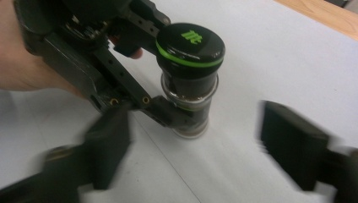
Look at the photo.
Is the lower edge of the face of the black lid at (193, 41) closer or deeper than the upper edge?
closer
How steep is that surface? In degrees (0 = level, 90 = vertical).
6°
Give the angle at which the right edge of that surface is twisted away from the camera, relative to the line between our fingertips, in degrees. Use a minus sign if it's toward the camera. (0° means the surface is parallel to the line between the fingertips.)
3
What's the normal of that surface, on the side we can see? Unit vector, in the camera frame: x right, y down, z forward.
[0.07, -0.54, -0.84]
